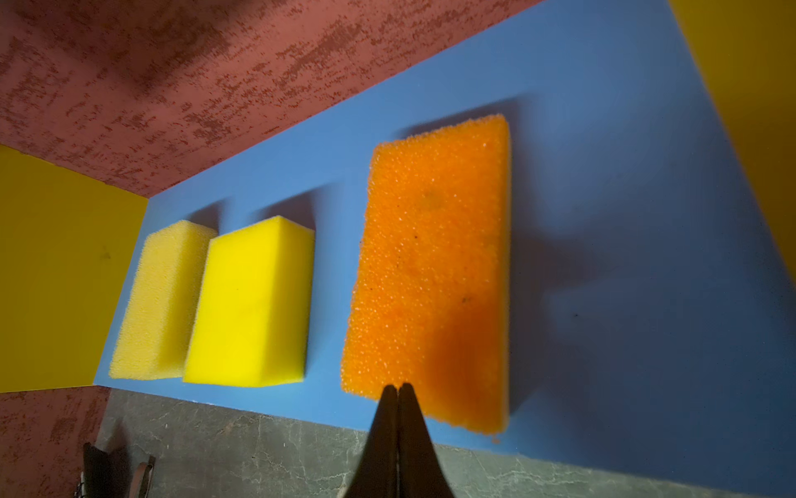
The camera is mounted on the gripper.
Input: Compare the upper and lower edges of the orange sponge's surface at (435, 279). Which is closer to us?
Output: The lower edge
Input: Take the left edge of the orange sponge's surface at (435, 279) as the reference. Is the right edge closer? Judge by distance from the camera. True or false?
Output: True
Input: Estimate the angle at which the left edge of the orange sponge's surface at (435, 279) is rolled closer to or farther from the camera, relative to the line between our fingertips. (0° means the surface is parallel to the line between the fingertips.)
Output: Farther from the camera by 30 degrees
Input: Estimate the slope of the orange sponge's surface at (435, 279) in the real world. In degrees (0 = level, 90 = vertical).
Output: 1 degree
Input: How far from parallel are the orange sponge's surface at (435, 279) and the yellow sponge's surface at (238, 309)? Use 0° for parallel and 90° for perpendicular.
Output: 2 degrees
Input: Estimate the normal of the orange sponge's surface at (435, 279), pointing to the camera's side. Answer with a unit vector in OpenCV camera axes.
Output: [-0.47, -0.28, -0.84]
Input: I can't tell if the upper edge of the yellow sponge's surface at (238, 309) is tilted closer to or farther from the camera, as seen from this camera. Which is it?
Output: Farther from the camera
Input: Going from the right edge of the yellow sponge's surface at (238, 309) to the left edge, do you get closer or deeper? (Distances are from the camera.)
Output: Deeper
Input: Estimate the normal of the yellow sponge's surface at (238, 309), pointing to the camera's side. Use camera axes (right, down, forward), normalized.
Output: [-0.44, -0.28, -0.85]
